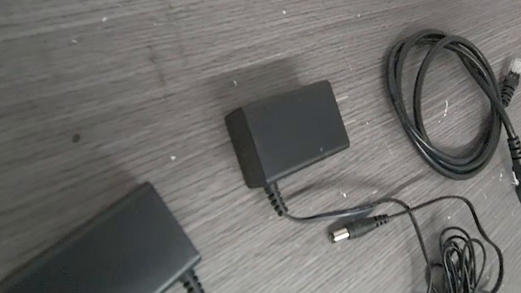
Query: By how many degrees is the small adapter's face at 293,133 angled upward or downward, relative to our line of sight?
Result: 12 deg up
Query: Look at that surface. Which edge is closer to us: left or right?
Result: left
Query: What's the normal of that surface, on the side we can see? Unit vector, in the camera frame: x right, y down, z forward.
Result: (0.37, -0.16, -0.91)
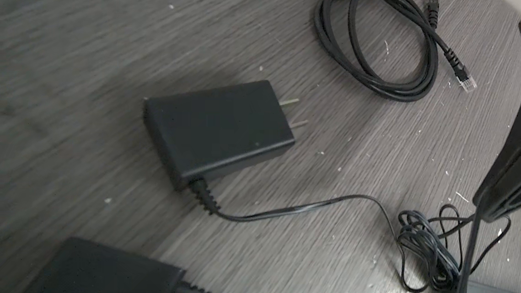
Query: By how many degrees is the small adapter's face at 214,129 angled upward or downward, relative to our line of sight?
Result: 20 deg up
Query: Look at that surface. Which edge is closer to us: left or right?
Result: left
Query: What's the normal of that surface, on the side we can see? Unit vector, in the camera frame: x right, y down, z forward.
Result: (0.23, -0.30, -0.93)
